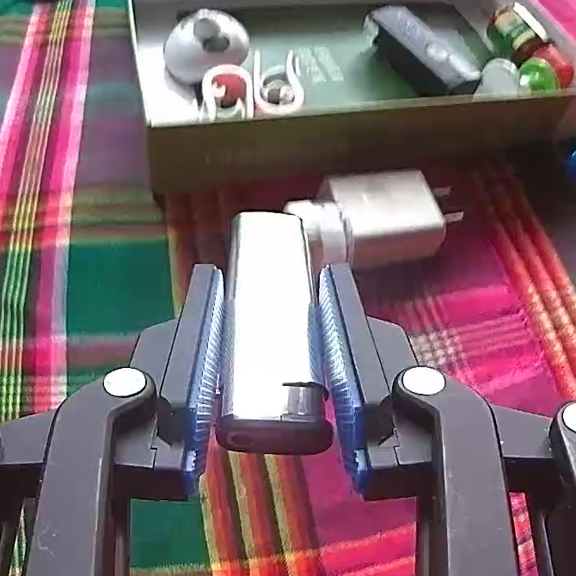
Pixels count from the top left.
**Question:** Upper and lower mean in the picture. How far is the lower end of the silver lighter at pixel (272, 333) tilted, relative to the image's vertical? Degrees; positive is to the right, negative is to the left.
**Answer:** 2

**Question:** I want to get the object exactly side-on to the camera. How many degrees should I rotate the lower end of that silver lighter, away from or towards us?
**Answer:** Turn it 48° away from us.

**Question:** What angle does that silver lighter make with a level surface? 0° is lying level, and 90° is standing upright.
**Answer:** 20°.

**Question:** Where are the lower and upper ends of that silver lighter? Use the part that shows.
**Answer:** (275, 455) and (268, 210)

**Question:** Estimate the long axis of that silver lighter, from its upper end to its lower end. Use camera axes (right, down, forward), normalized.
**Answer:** (0.05, 0.64, -0.77)

